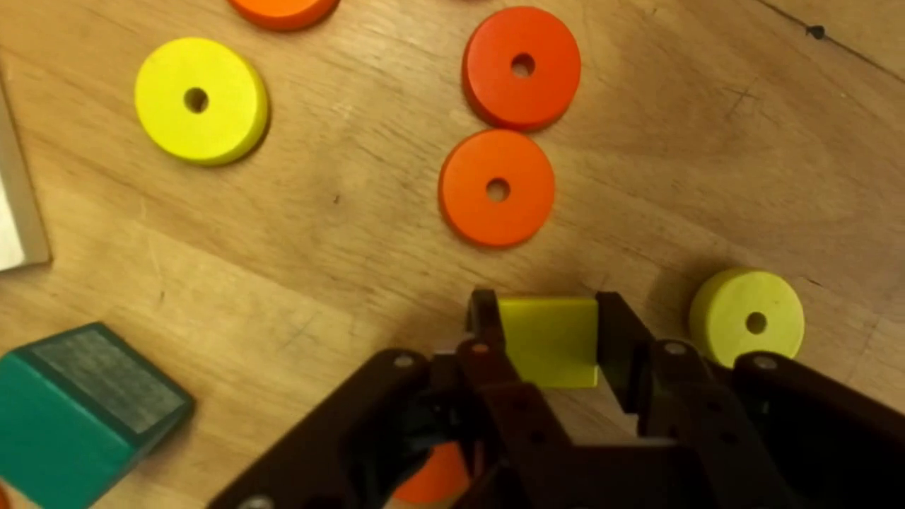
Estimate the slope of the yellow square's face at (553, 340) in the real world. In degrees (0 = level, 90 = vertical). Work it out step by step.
Normal (right, down, forward): [0.02, 0.19, -0.98]
Up: [0.07, 0.07, -1.00]
Result: 8°
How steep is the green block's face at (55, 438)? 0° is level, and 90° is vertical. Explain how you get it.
Normal (right, down, forward): [0.08, 0.06, -0.99]
Up: [0.07, 0.07, -1.00]
Result: 1°
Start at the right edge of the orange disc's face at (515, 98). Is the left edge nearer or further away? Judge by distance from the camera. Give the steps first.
Normal (right, down, forward): [0.07, 0.06, -1.00]
Result: nearer
